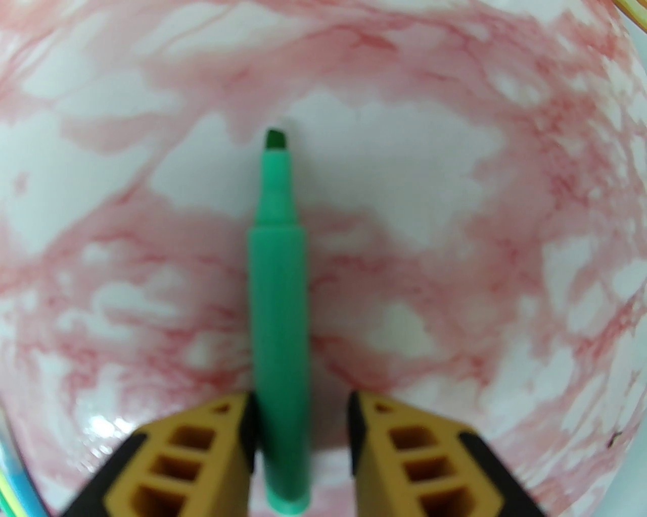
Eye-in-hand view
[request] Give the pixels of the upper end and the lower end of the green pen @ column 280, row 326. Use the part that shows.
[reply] column 276, row 129 and column 291, row 514
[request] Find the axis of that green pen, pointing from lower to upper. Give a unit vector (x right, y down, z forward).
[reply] x=-0.03, y=-1.00, z=-0.03
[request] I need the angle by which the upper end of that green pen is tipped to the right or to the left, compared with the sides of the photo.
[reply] 2 deg to the left
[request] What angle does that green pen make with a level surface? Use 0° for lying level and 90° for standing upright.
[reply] 2 deg
